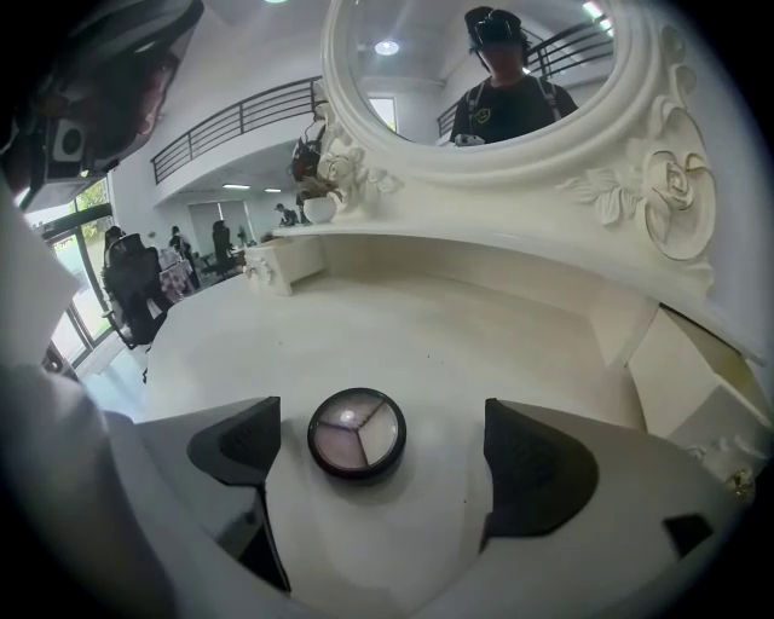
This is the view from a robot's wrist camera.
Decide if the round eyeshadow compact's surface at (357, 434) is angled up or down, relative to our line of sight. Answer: Up.
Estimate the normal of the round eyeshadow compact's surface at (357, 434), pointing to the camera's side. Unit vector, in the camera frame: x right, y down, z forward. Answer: [0.00, -0.76, -0.65]
